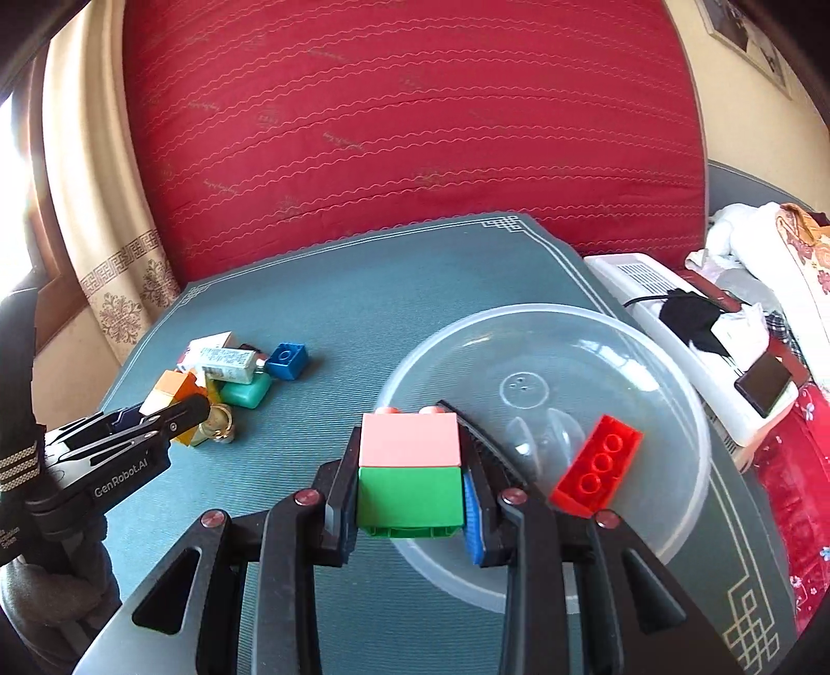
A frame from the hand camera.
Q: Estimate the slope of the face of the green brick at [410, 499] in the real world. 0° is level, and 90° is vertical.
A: 21°
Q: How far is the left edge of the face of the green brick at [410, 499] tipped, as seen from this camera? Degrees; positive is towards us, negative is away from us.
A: -4
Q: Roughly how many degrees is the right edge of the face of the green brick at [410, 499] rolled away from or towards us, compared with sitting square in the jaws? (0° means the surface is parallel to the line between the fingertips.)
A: towards by 4°
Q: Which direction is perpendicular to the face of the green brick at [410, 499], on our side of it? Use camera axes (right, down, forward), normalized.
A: (-0.05, -0.53, -0.84)
